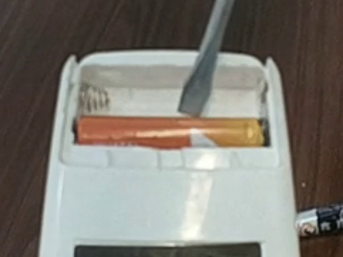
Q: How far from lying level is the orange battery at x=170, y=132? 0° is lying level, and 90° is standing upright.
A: 26°
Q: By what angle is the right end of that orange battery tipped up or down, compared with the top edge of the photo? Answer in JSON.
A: {"direction": "down", "degrees": 1}
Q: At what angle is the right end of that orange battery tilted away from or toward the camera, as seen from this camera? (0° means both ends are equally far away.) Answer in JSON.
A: {"direction": "away", "degrees": 1}
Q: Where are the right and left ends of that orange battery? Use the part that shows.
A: x=264, y=132 and x=77, y=130
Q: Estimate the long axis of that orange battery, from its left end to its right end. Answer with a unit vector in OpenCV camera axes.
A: x=1.00, y=0.01, z=0.02
